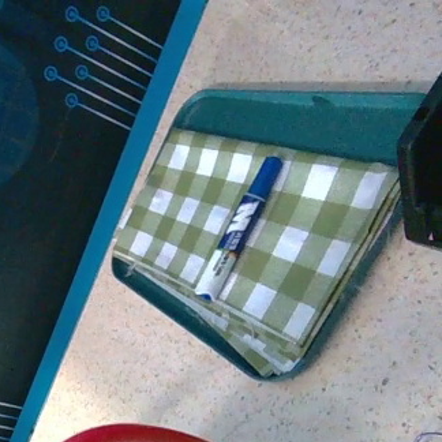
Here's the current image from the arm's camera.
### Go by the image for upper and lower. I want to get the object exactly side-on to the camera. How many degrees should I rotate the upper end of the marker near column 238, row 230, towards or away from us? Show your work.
Ends: upper column 276, row 157; lower column 203, row 298
Axis, lower to upper (right, down, forward): (0.42, -0.91, 0.08)
Result: turn it towards us by 4 degrees

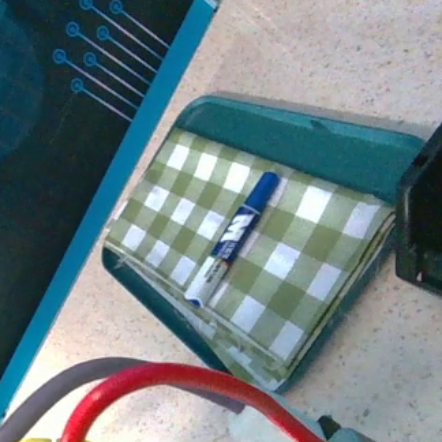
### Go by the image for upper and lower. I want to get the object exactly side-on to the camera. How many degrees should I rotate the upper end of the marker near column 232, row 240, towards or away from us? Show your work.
Ends: upper column 274, row 172; lower column 192, row 304
Axis, lower to upper (right, down, forward): (0.50, -0.86, 0.08)
Result: turn it towards us by 4 degrees

